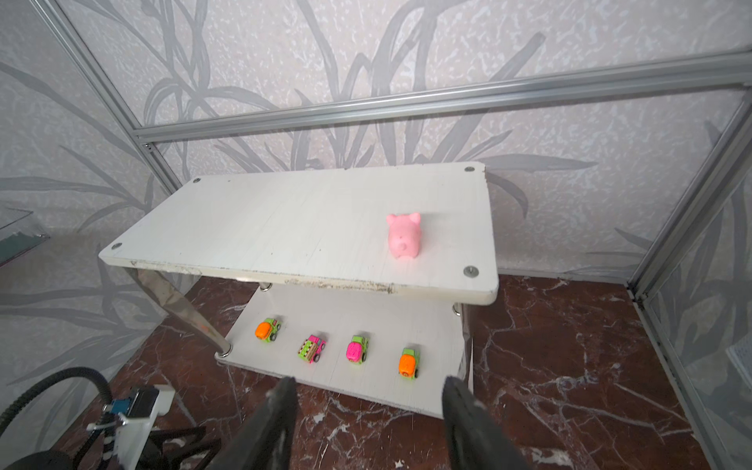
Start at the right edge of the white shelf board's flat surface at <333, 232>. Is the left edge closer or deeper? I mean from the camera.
Deeper.

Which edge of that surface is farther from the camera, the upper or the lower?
Upper.

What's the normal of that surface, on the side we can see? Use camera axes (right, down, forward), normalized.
x=-0.17, y=-0.75, z=-0.64

